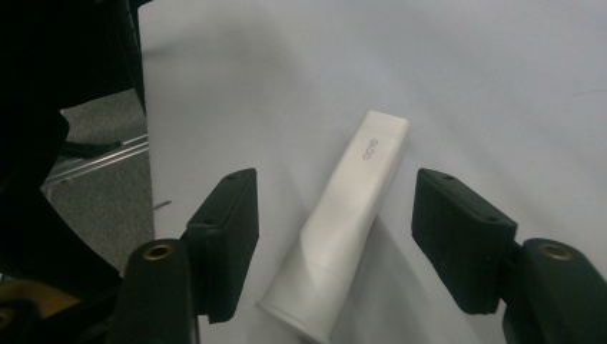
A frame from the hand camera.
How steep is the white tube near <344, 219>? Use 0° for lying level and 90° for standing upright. 3 degrees
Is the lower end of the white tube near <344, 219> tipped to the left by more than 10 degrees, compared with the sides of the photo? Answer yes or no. yes
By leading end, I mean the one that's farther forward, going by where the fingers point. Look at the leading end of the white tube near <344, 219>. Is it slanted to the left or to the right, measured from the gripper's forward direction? right
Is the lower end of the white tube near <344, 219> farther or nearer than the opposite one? nearer
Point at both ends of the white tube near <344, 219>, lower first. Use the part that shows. <293, 329> and <391, 114>
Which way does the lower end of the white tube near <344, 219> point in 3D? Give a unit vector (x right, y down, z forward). (-0.44, 0.75, -0.49)
